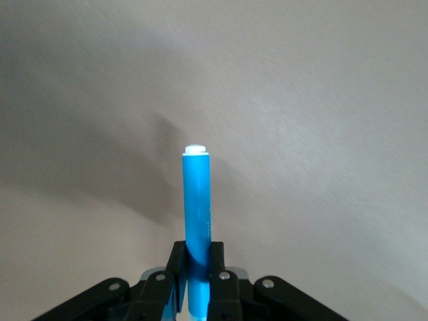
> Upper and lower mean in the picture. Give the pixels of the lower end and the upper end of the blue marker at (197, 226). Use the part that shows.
(201, 320) and (194, 145)
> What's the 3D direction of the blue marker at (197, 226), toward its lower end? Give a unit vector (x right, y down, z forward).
x=0.03, y=0.99, z=0.13
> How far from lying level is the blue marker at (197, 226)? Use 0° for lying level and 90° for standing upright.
7°.
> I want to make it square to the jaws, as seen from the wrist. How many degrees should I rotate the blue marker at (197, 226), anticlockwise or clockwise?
Turn it 1° clockwise.
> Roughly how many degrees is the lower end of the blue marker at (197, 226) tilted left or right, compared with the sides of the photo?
2° right.
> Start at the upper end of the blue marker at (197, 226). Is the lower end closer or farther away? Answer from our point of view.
Farther away.
